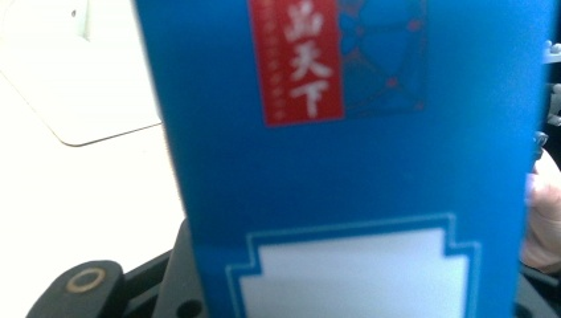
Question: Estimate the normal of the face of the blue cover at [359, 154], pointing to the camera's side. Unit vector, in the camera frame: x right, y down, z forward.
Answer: [-0.04, 0.32, -0.95]

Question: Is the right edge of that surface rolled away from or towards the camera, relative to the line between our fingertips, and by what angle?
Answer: towards the camera by 2°

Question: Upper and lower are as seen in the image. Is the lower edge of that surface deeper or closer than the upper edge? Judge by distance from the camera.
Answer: deeper

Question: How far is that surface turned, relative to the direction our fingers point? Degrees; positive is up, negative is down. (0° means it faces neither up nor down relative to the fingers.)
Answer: -1

